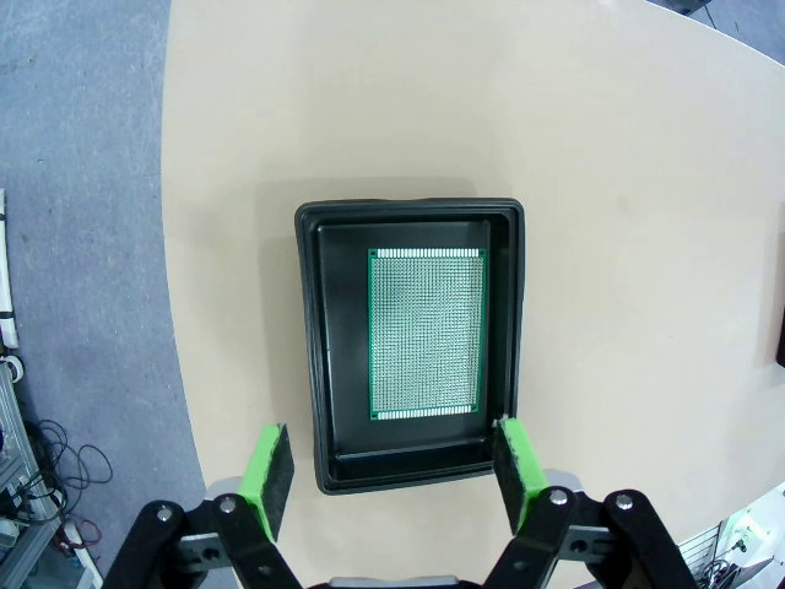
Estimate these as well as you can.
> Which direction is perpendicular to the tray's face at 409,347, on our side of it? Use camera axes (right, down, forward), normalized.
[0.15, 0.19, -0.97]
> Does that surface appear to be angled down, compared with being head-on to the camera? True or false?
True.
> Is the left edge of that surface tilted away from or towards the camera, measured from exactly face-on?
Towards.
